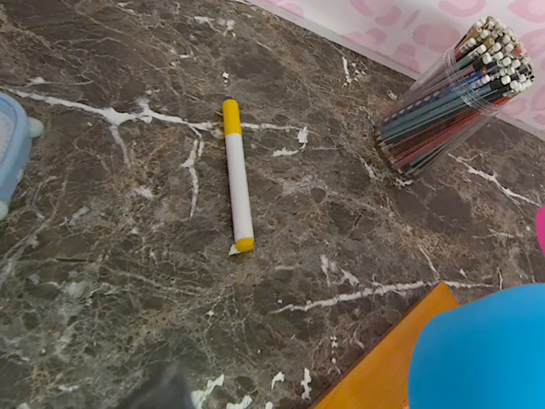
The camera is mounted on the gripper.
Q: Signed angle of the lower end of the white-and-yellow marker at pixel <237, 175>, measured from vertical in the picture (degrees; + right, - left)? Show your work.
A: Ends: lower <245, 252>; upper <228, 99>
Result: 6
